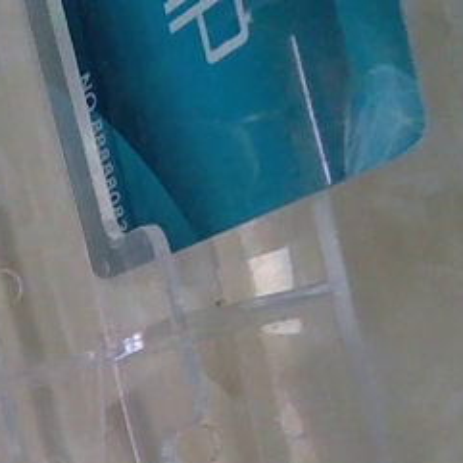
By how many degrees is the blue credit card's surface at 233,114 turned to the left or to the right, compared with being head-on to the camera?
Left by 34 degrees.
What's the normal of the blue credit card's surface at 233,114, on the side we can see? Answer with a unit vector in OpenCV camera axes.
x=-0.55, y=-0.05, z=-0.83
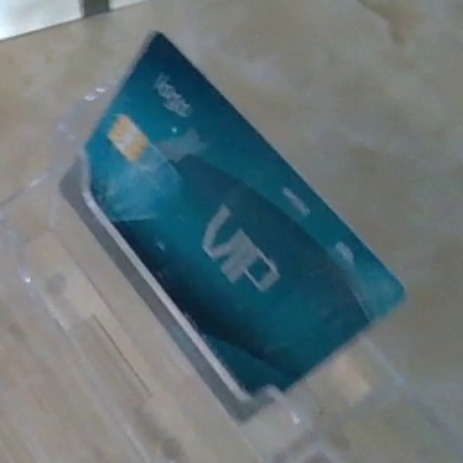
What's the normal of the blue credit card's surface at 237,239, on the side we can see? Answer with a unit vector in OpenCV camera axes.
x=-0.55, y=0.13, z=-0.82
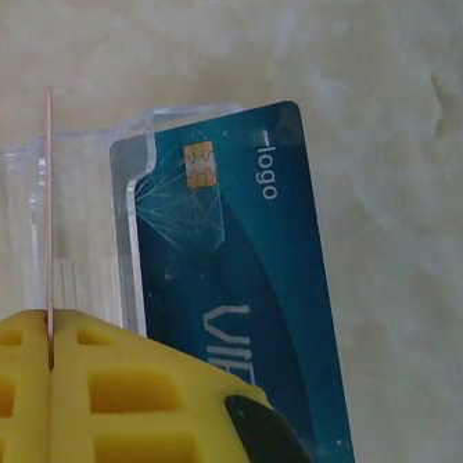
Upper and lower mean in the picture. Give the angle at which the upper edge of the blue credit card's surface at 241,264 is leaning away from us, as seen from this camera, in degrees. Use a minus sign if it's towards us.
-5
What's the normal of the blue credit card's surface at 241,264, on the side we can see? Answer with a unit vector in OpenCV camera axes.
x=-0.50, y=0.03, z=-0.86
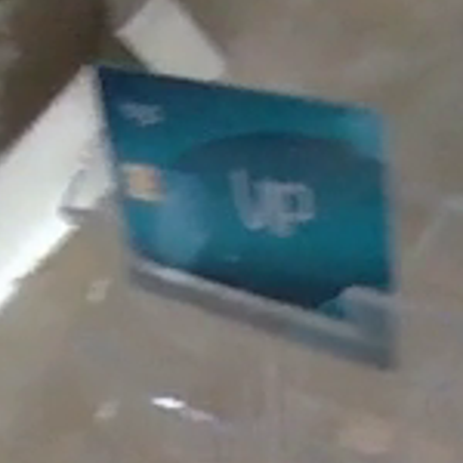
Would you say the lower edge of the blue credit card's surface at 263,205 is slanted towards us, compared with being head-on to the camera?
No.
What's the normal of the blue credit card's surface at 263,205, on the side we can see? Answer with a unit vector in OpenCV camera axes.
x=-0.71, y=0.33, z=-0.62
